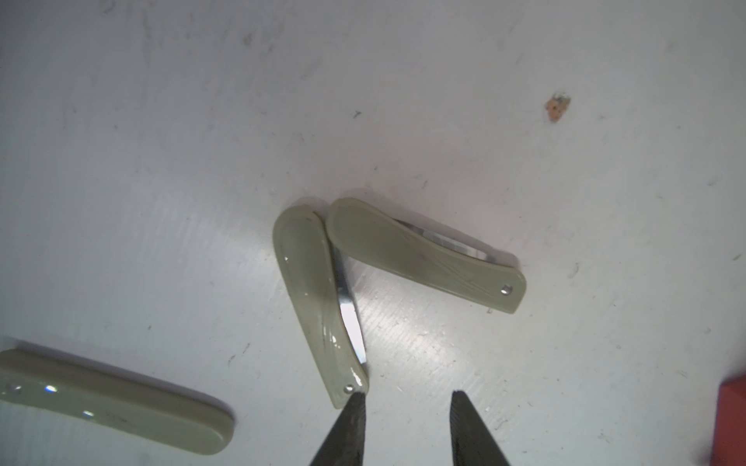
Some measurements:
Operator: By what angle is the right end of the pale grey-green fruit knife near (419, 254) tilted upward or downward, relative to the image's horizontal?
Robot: Down by 22°.
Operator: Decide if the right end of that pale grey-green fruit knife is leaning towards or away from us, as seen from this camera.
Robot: Away.
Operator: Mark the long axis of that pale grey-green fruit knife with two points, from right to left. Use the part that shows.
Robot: (523, 296) and (326, 217)
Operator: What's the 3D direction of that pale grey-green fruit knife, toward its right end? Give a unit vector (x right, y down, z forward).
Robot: x=0.93, y=0.35, z=0.15
